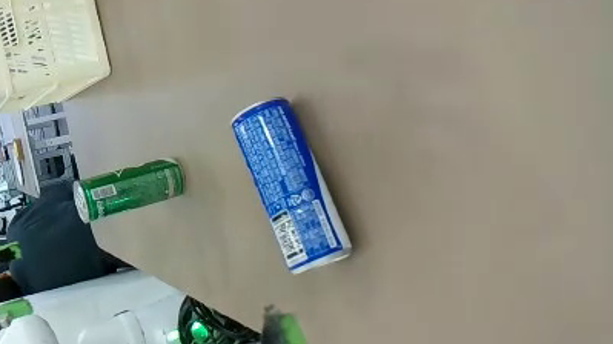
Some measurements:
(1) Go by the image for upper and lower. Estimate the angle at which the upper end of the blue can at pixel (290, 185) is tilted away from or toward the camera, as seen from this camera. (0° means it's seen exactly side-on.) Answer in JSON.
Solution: {"direction": "away", "degrees": 11}
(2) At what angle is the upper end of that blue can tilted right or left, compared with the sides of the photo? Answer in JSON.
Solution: {"direction": "left", "degrees": 22}
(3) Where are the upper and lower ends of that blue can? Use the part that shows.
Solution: (255, 104) and (322, 266)
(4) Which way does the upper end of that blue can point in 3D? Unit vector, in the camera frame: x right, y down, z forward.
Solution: x=-0.39, y=-0.90, z=0.19
